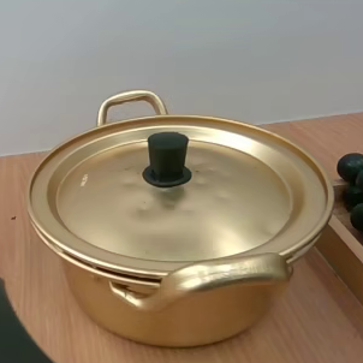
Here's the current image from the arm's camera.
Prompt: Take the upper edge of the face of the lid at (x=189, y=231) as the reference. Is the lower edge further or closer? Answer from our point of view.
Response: closer

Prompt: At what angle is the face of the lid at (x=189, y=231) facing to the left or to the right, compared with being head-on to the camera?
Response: 4° right

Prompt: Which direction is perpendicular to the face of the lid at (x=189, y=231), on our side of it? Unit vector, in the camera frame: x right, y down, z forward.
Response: (0.02, -0.83, -0.55)

